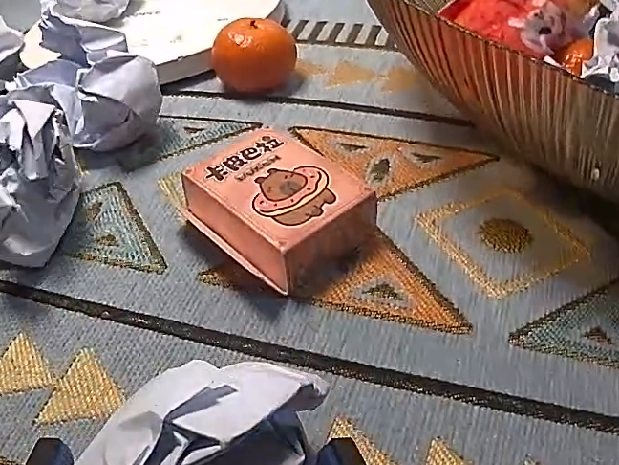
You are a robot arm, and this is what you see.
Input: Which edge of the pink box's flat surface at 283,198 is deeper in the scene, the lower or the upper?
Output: the upper edge
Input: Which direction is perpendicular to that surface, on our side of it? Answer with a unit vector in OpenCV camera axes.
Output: (-0.05, -0.72, -0.70)
